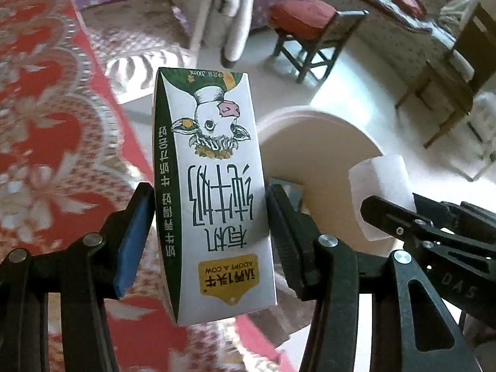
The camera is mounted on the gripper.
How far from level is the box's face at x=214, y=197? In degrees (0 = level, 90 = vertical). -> 15 degrees
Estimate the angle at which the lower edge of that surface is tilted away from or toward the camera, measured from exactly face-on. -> 6 degrees toward
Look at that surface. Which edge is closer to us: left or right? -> Left
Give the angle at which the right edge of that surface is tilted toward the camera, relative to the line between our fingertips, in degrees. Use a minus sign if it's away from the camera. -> -13
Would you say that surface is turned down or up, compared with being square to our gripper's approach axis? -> Up
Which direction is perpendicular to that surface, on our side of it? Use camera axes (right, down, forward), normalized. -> [0.37, -0.15, -0.92]
